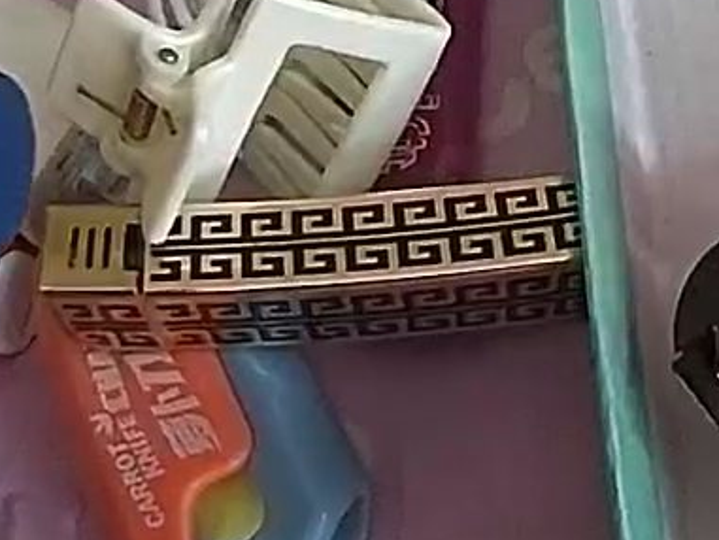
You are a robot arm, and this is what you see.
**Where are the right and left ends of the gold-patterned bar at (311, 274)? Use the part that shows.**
(582, 246) and (40, 283)

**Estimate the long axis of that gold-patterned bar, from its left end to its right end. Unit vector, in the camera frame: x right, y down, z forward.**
[0.99, -0.10, -0.05]

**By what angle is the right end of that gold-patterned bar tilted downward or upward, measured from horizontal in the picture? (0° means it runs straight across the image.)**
4 deg upward

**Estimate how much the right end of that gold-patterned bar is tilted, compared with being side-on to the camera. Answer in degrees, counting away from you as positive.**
-6

